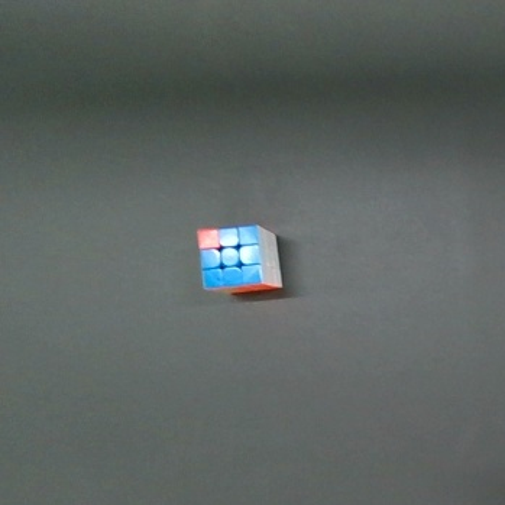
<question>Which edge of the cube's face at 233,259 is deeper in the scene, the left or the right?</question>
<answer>left</answer>
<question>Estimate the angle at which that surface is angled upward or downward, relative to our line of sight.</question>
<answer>up by 7 degrees</answer>
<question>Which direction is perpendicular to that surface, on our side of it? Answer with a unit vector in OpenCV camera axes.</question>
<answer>[-0.34, -0.13, -0.93]</answer>
